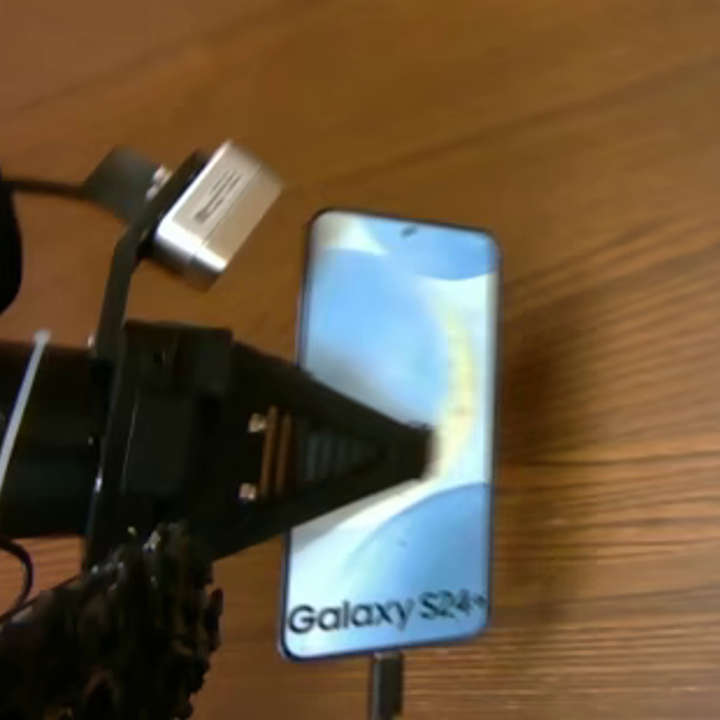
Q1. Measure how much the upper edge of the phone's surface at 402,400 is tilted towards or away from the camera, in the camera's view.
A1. 4° away

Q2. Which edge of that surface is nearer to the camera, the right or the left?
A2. left

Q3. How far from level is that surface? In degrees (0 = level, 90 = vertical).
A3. 47°

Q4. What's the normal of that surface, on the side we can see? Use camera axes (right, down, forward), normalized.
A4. (0.17, -0.11, -0.98)

